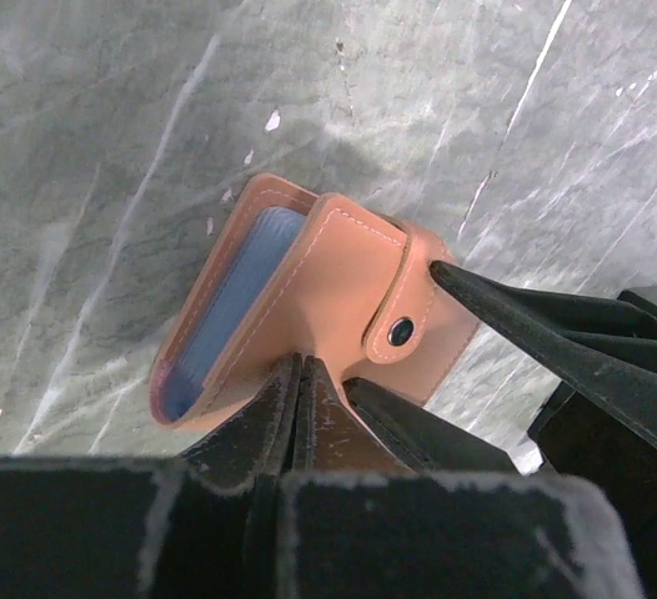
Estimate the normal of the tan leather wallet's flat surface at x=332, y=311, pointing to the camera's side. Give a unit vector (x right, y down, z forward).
(0.53, 0.55, -0.64)

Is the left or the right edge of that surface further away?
right

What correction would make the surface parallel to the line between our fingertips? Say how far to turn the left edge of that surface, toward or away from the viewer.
turn it 33° away from the viewer

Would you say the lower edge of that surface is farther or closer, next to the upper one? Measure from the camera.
farther

